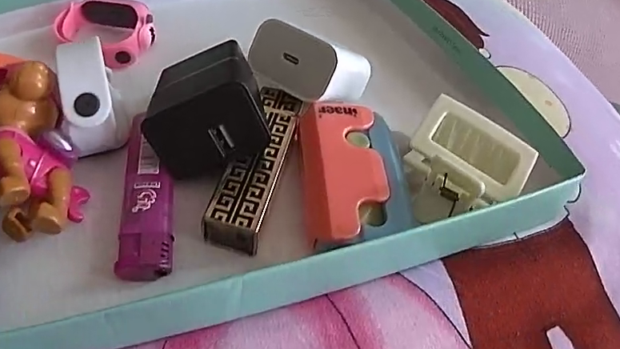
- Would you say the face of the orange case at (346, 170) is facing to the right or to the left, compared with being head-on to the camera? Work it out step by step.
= Normal (right, down, forward): [0.18, -0.65, -0.74]
Result: to the right
